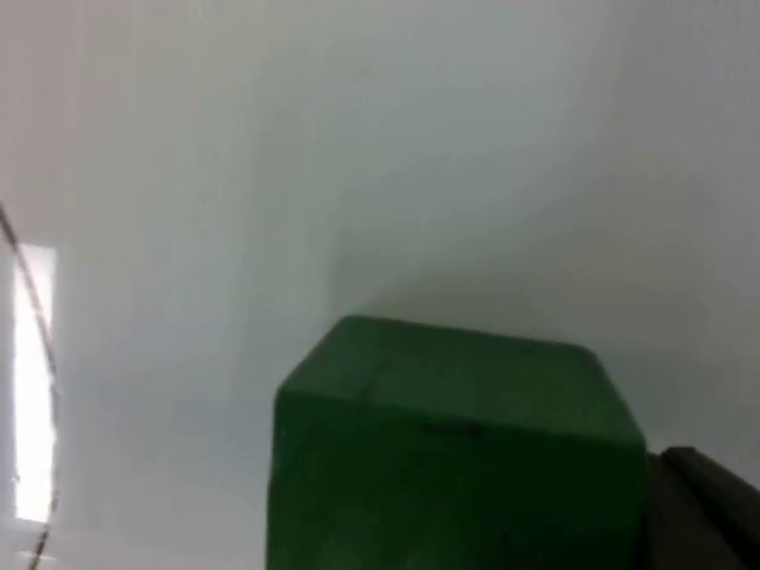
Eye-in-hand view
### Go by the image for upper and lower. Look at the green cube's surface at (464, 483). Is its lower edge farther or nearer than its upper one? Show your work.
Normal (right, down, forward): [-0.15, 0.14, -0.98]
Result: Farther

